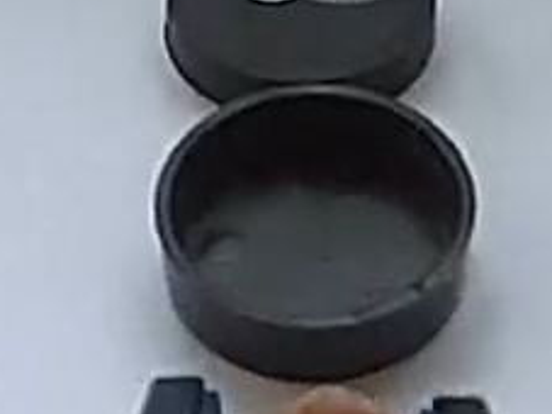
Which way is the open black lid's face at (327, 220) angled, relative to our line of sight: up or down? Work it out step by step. Normal (right, down, forward): [-0.06, -0.52, -0.85]
Result: Up.
